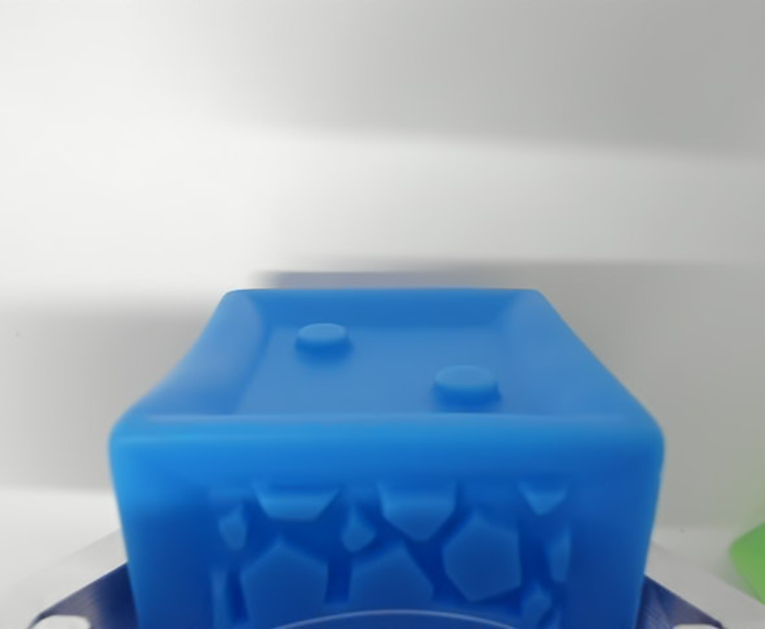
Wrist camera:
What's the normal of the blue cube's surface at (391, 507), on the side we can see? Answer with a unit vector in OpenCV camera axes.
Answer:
x=0.01, y=0.34, z=-0.94
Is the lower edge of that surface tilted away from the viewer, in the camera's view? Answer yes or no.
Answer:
yes
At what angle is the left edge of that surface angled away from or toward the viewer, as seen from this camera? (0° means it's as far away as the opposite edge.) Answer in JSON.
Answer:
{"direction": "toward", "degrees": 2}
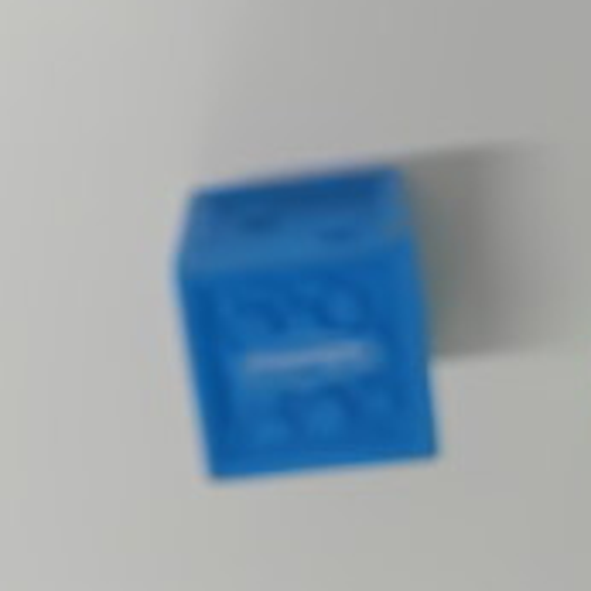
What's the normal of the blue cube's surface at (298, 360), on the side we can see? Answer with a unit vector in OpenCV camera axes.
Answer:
x=0.01, y=0.32, z=-0.95
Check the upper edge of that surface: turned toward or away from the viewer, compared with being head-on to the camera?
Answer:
toward
